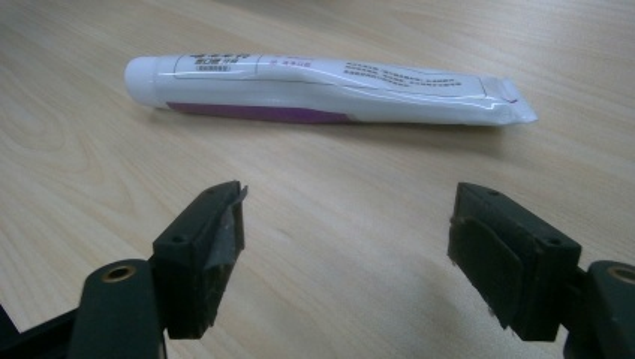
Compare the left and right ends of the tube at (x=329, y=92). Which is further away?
the left end
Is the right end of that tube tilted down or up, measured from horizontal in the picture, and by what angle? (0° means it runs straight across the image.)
down by 3°
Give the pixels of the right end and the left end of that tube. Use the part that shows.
(x=538, y=104) and (x=125, y=82)
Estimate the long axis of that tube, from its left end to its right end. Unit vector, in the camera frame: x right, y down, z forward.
[0.98, 0.10, -0.18]
